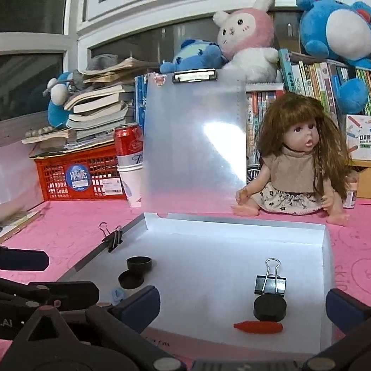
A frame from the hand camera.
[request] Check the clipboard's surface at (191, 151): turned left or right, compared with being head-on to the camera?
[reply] left
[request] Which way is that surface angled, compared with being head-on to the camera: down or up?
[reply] up
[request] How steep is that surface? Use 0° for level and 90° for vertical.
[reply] 66 deg
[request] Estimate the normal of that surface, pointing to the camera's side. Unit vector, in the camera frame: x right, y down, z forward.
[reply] x=-0.26, y=-0.12, z=-0.96
